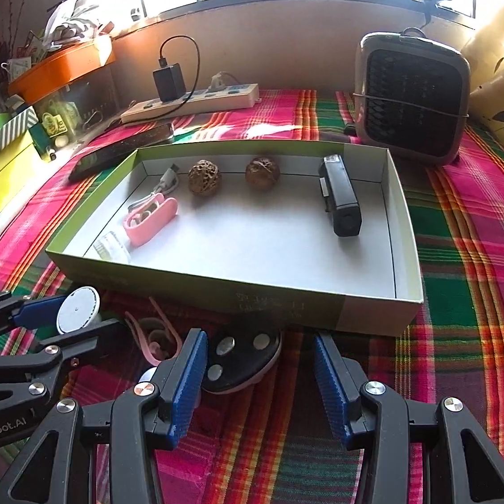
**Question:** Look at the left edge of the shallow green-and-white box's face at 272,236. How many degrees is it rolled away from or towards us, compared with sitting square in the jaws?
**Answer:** 7 degrees away

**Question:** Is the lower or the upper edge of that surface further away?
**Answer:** upper

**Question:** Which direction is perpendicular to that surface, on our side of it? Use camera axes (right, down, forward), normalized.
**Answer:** [-0.13, -0.65, -0.75]

